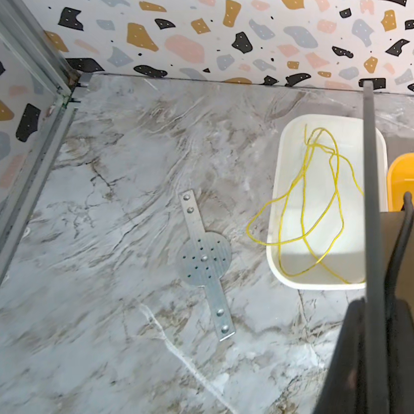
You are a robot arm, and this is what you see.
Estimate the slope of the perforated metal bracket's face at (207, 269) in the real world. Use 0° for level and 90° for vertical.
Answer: 1 degree.
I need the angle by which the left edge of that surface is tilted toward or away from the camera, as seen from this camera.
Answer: Away from the camera by 11 degrees.
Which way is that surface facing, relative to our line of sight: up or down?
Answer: Up.
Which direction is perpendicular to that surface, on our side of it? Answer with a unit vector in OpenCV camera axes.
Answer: (-0.19, -0.36, -0.91)
